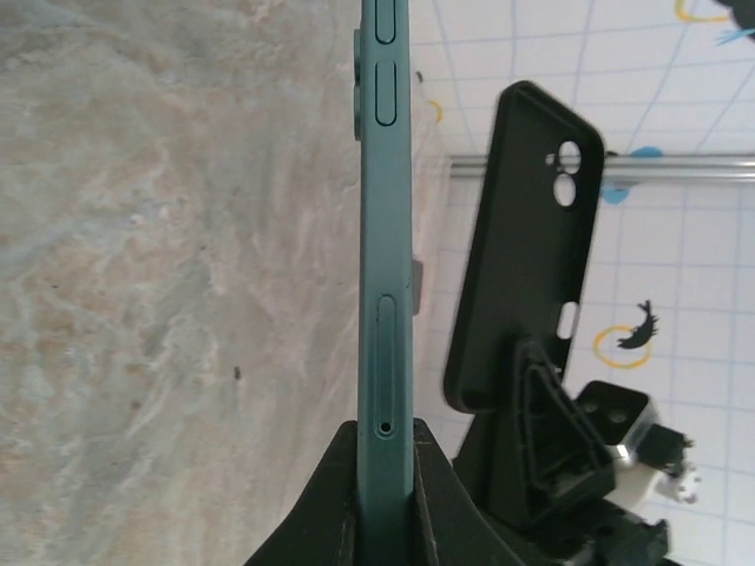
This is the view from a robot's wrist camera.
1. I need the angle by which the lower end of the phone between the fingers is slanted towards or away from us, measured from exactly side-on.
10 deg towards.
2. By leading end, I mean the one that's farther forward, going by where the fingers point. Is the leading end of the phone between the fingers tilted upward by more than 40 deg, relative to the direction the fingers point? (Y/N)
Y
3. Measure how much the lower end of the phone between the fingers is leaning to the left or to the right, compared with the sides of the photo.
0 deg.
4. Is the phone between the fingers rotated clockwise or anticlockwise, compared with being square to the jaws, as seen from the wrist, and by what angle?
1 deg clockwise.
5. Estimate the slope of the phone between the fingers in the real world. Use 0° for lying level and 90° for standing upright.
7 deg.
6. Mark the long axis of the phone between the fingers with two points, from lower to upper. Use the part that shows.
(384, 565) and (386, 0)
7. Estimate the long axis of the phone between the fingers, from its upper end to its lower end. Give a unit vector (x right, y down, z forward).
[-0.01, 0.99, -0.13]
